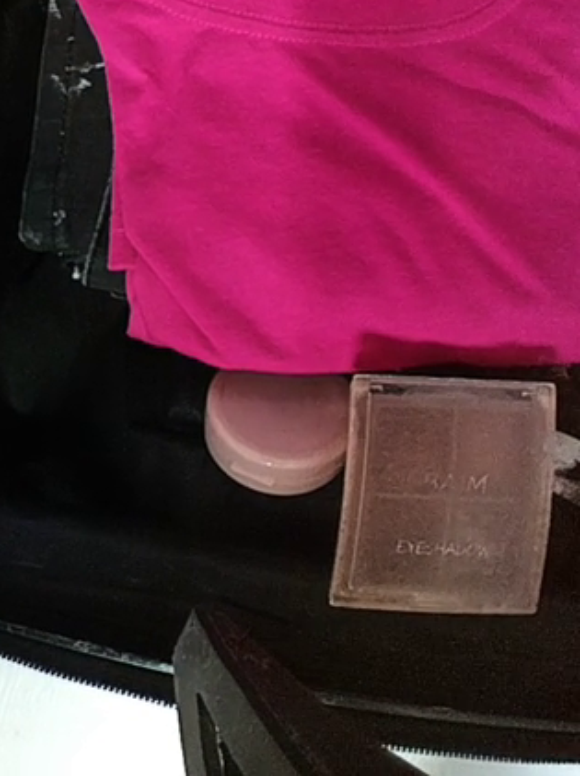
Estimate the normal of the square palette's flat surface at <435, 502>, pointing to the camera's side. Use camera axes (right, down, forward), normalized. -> x=-0.02, y=-0.16, z=-0.99
